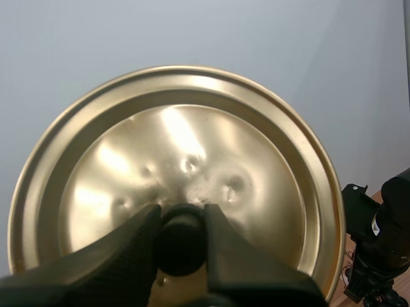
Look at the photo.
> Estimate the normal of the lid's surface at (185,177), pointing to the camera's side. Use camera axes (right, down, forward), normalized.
x=0.00, y=0.00, z=-1.00
